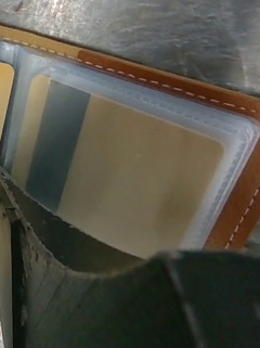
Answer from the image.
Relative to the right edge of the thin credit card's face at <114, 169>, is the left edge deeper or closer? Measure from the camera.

deeper

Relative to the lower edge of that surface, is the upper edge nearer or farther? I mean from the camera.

nearer

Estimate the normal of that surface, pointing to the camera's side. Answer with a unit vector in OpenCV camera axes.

x=-0.18, y=0.37, z=-0.91

